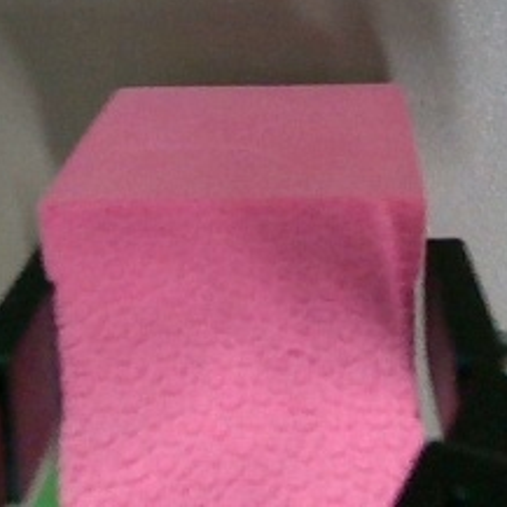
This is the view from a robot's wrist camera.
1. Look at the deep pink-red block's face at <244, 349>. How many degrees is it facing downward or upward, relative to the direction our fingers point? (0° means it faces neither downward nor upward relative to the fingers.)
up by 1 deg
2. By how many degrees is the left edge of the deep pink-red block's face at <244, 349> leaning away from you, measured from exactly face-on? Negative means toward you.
6
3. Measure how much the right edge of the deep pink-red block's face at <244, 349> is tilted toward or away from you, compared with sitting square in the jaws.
toward by 2 deg
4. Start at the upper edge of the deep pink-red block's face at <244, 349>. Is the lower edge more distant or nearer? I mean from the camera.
more distant
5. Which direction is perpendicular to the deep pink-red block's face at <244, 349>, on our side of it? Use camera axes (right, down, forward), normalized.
[-0.09, 0.41, -0.91]
